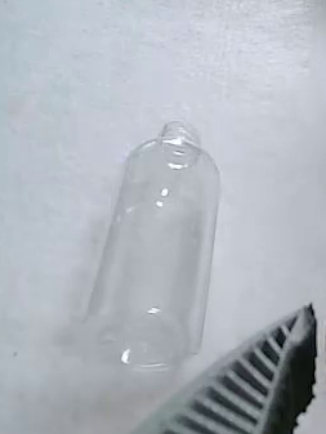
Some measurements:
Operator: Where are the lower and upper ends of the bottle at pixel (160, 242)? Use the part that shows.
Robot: (140, 368) and (178, 122)
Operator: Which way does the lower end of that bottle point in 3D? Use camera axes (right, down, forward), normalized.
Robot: x=-0.11, y=0.75, z=-0.65
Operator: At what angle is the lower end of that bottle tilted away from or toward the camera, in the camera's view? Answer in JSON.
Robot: {"direction": "toward", "degrees": 40}
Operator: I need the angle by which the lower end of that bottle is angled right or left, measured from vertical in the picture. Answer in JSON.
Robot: {"direction": "left", "degrees": 9}
